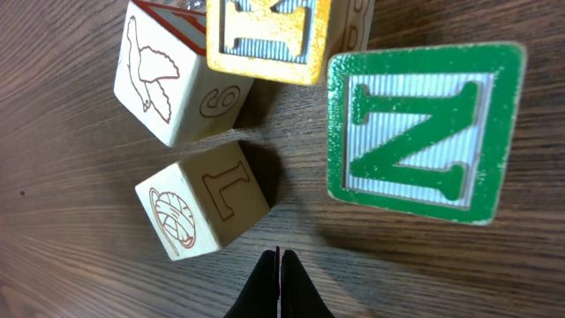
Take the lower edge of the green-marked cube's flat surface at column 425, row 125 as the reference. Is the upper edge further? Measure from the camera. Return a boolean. False
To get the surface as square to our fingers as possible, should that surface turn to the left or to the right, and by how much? Turn it 30° right.
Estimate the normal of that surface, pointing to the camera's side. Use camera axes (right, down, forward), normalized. (-0.50, 0.28, -0.82)
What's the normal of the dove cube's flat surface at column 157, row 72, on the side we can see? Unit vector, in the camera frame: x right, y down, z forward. (-0.50, 0.28, -0.82)
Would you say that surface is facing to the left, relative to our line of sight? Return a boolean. True
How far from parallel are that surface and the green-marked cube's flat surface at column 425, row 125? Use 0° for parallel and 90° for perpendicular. 0°.
